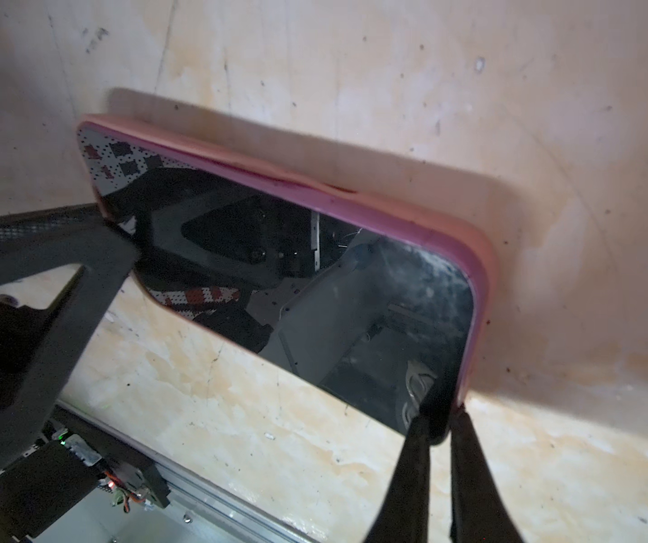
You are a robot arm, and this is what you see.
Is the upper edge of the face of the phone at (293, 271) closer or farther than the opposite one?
Closer.

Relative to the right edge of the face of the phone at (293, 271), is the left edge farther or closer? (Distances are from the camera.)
Farther.

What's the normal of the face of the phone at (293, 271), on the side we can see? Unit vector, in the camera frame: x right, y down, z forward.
[-0.62, 0.43, -0.66]

